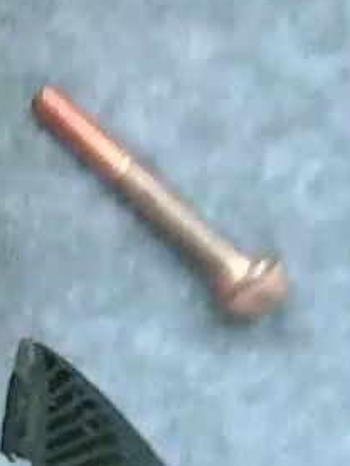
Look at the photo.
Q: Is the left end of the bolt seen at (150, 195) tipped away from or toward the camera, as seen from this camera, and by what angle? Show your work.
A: Ends: left (39, 93); right (273, 308)
Axis, right to left (right, down, forward): x=-0.70, y=-0.71, z=0.08
Result: Away from the camera by 8 degrees.
